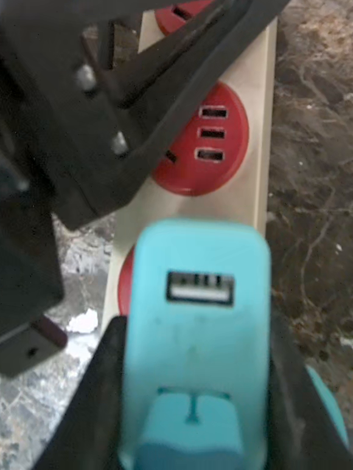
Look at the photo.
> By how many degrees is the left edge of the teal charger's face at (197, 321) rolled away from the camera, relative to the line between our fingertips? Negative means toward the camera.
-1
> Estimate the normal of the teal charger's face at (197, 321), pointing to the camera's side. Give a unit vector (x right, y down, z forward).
(-0.02, -0.01, -1.00)
